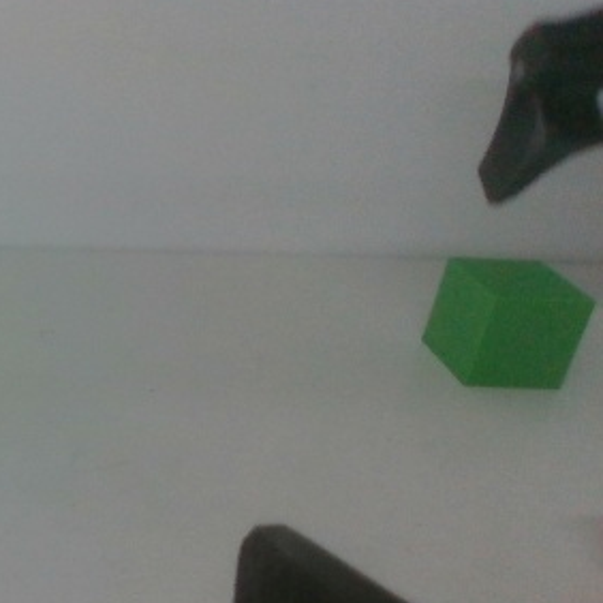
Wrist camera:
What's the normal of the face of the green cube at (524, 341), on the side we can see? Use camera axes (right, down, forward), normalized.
[0.25, 0.46, -0.85]

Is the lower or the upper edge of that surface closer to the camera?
The upper edge

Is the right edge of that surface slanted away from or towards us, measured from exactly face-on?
Away from us

